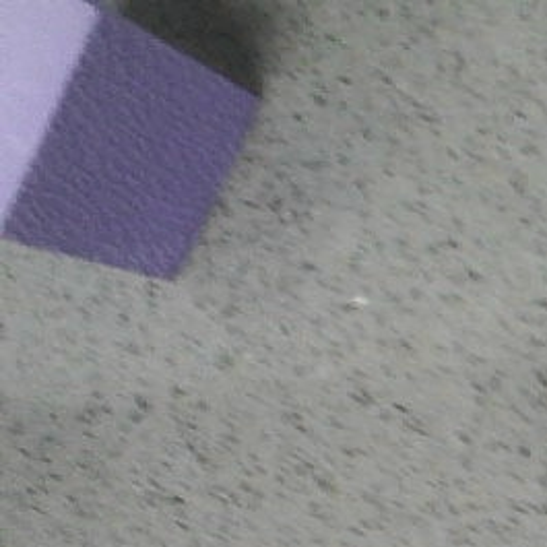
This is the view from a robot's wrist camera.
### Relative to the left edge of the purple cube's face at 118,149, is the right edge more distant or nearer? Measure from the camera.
More distant.

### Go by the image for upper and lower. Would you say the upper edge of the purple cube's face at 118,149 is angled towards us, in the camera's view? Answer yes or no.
Yes.

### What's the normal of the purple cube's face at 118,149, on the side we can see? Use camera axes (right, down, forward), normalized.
(0.71, 0.41, -0.58)

